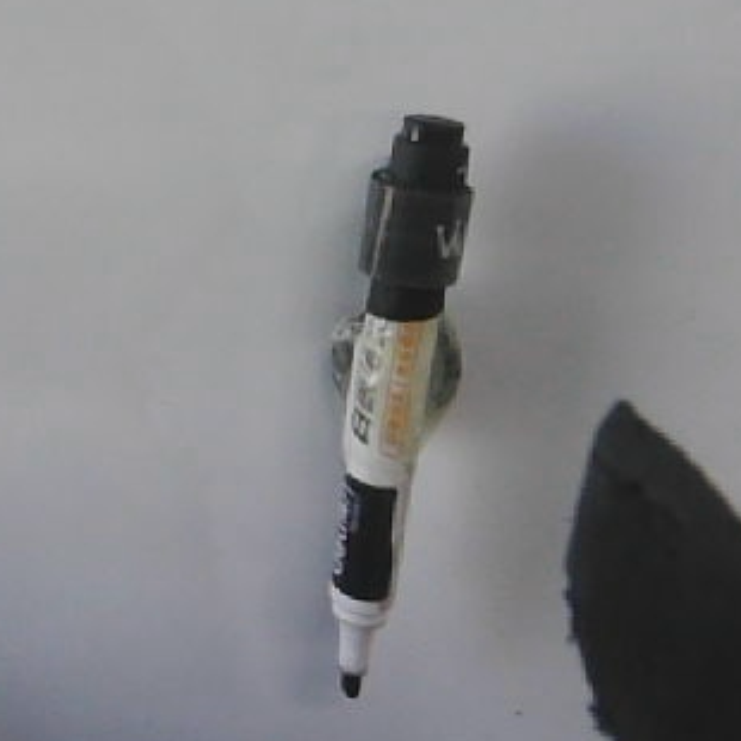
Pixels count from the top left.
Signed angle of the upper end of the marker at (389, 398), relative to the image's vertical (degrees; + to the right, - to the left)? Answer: 8
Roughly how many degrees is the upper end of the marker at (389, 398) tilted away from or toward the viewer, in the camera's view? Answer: 25° toward
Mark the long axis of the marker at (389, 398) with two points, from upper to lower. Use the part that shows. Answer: (431, 116) and (346, 696)
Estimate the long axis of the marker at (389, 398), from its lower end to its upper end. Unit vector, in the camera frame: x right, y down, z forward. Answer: [0.14, -0.92, -0.38]
